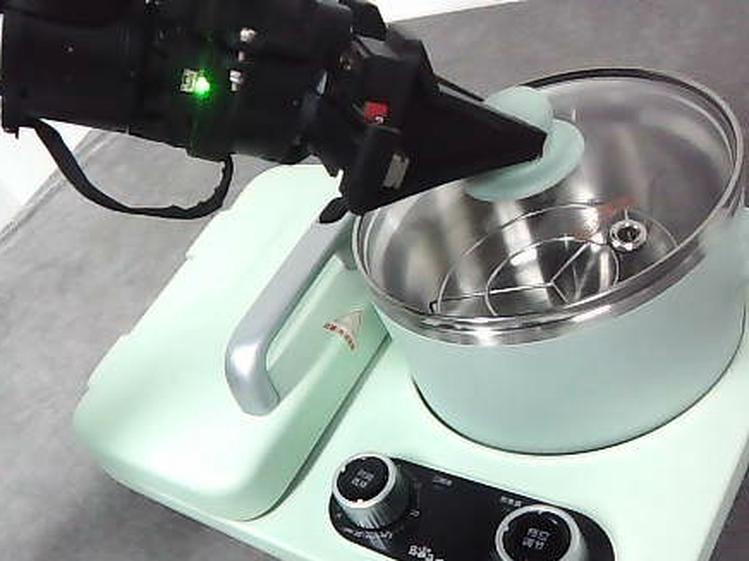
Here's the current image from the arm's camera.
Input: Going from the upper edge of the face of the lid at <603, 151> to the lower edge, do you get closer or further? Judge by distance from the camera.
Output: closer
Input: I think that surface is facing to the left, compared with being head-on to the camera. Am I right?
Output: yep
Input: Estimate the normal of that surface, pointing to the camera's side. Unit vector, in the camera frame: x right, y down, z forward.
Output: [-0.41, -0.44, -0.80]
